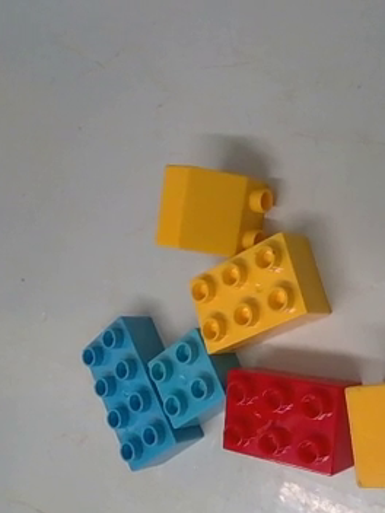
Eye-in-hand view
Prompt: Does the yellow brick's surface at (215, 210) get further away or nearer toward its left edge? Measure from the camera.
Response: Nearer.

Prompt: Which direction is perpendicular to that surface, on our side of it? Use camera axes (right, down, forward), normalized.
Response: x=0.13, y=-0.06, z=-0.99

